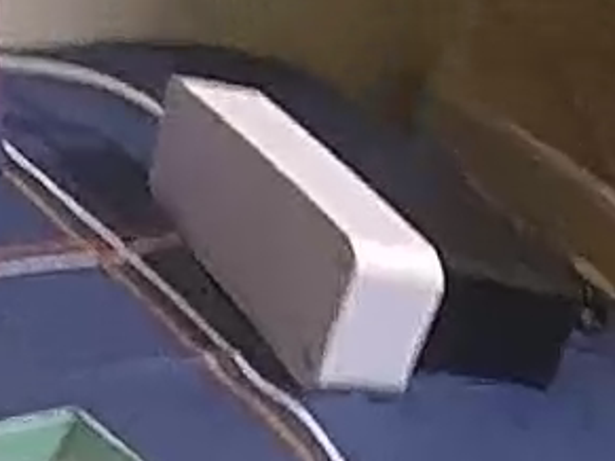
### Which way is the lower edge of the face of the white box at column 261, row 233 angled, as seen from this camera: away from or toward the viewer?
Toward

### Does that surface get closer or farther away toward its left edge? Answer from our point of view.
Farther away

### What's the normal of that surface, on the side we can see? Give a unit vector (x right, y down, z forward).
[-0.83, -0.10, -0.55]

